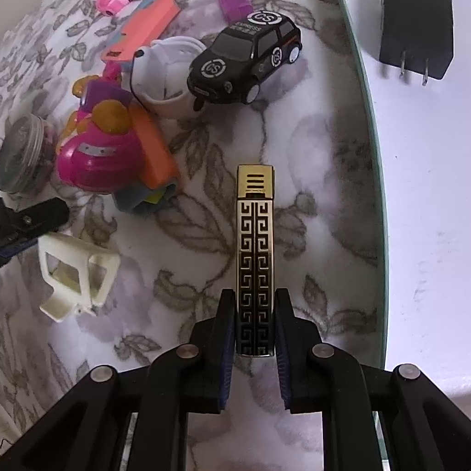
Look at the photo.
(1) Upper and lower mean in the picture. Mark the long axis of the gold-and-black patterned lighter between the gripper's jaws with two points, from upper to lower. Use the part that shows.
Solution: <253, 164> and <254, 356>
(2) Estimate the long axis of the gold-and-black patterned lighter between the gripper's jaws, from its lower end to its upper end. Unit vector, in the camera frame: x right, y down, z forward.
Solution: (0.00, -1.00, 0.08)
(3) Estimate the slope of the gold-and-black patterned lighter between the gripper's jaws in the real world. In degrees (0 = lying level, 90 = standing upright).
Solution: 1 degree
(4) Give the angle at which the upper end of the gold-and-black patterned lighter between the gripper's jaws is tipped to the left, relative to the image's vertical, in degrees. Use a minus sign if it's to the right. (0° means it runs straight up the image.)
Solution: 0
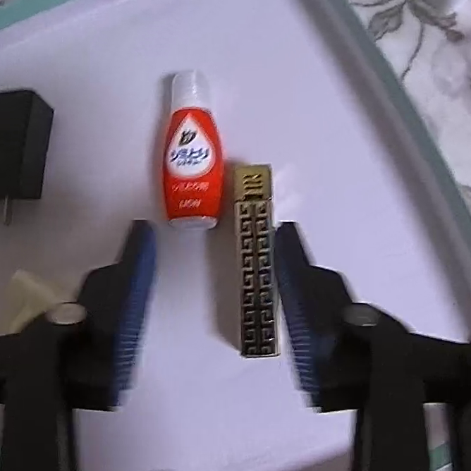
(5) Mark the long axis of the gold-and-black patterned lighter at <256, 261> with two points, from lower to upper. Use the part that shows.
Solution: <260, 356> and <251, 164>
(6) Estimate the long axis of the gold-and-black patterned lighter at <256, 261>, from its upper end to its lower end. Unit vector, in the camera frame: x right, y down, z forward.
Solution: (0.04, 0.98, -0.18)
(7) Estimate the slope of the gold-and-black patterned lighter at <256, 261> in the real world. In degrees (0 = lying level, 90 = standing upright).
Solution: 0 degrees
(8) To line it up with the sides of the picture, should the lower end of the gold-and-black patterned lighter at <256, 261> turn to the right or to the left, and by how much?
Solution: Turn it left by 2 degrees
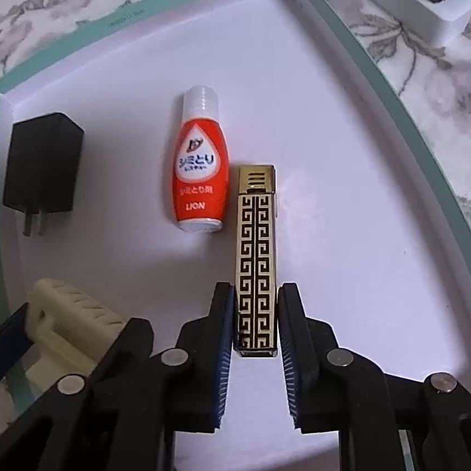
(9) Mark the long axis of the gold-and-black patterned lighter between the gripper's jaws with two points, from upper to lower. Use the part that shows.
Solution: <256, 165> and <255, 356>
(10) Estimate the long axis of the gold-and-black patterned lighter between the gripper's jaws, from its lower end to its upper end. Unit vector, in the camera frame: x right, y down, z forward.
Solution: (0.02, -0.97, 0.25)
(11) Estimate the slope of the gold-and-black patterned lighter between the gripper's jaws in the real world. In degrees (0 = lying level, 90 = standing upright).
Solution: 2 degrees
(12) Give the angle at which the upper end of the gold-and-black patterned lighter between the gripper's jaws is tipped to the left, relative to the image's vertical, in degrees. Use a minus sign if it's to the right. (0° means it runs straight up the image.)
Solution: 0
